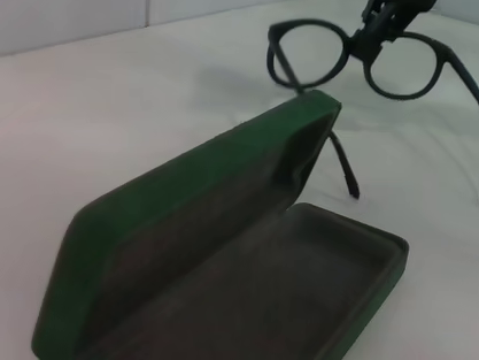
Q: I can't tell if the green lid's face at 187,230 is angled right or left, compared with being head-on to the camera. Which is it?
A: Right
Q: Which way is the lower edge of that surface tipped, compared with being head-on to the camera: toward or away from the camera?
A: Away from the camera
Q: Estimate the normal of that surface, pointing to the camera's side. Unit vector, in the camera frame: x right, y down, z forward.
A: x=0.76, y=0.57, z=-0.30
